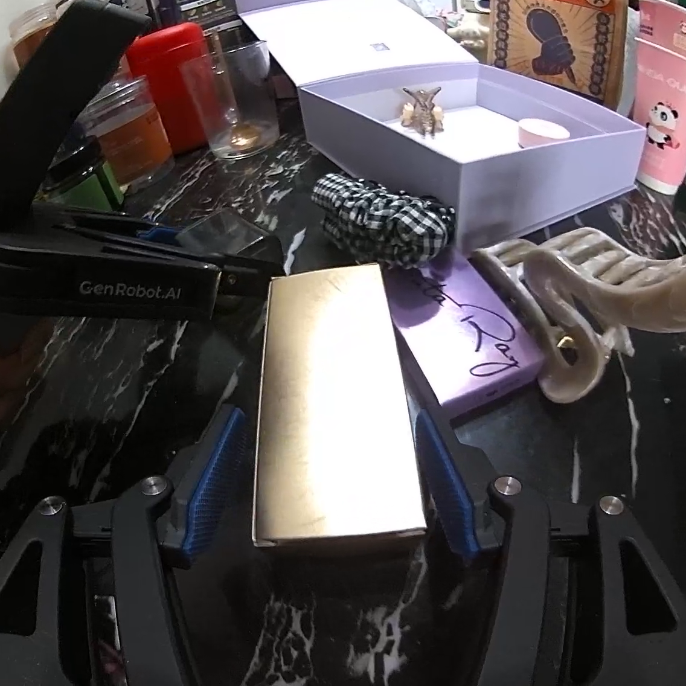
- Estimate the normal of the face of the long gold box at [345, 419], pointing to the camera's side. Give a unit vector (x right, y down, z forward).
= (-0.11, -0.59, -0.80)
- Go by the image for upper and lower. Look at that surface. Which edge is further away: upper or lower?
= Upper
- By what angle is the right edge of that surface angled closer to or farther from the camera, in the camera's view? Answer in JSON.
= {"direction": "closer", "degrees": 7}
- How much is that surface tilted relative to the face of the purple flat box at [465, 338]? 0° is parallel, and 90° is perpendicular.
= 1 deg
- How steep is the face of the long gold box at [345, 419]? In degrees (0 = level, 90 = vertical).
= 1 deg
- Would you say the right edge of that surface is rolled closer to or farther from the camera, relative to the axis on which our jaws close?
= Closer
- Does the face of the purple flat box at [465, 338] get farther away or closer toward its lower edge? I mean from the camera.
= Closer
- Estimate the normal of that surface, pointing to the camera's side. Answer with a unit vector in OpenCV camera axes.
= (-0.11, -0.60, -0.79)
